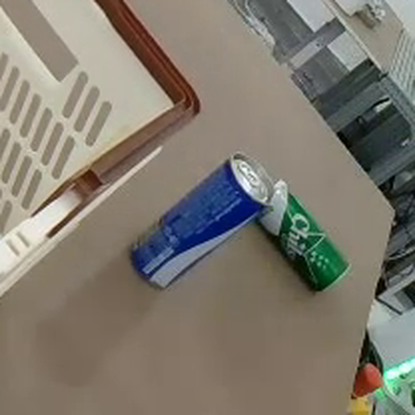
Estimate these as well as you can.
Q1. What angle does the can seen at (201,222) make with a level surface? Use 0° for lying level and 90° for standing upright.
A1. 88°

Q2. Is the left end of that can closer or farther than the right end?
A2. farther

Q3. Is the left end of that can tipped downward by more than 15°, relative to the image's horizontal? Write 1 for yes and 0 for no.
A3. 1

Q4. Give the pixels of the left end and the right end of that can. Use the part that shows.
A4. (139,273) and (263,171)

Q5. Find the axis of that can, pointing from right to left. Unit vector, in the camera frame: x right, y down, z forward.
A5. [-0.68, 0.56, 0.47]

